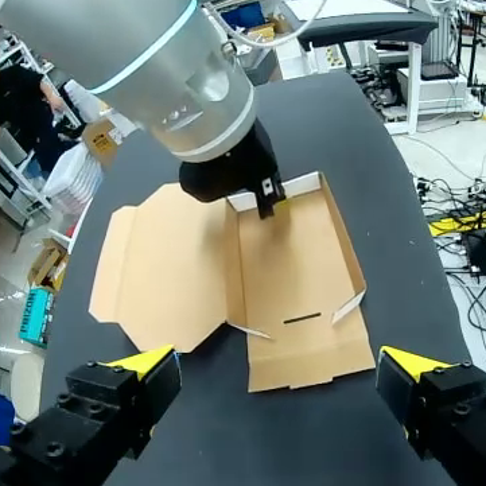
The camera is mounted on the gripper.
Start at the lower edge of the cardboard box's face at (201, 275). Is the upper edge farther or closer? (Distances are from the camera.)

farther

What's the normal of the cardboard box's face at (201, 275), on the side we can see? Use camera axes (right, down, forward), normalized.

[-0.01, -0.59, -0.81]

